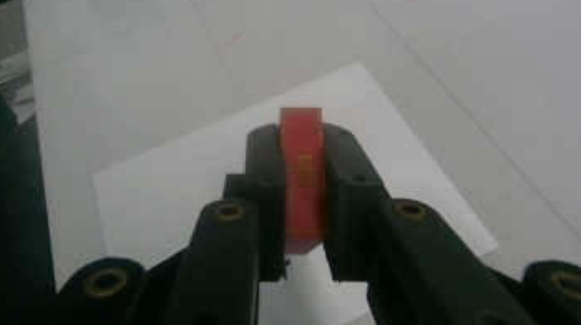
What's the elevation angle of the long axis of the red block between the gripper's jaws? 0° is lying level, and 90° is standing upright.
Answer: 4°
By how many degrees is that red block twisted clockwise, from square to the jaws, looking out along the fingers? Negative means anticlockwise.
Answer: 0
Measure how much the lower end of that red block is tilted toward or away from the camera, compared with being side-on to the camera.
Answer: toward by 18°
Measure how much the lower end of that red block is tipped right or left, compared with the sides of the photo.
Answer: right by 3°
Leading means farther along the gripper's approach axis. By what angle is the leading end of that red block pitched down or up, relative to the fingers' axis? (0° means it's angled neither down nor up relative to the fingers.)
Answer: up by 47°
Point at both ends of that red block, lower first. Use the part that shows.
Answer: column 307, row 254 and column 300, row 108
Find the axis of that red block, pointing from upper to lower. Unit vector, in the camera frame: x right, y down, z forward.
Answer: [0.03, 0.94, -0.34]
